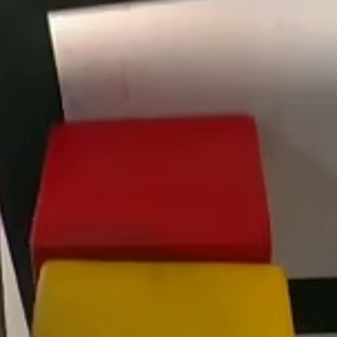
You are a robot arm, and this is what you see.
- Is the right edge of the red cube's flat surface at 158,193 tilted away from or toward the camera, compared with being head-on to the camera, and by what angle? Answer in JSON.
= {"direction": "toward", "degrees": 2}
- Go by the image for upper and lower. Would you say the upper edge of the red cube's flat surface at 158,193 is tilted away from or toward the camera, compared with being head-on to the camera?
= away
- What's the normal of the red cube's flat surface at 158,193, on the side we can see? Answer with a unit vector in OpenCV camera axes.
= x=-0.02, y=-0.81, z=-0.58
